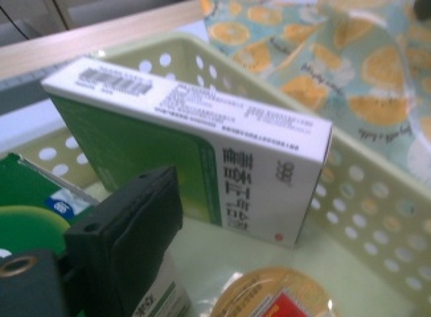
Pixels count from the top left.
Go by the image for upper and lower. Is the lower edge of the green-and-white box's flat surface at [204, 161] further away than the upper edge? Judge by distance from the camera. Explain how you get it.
Normal (right, down, forward): [-0.40, 0.70, -0.59]
Result: yes
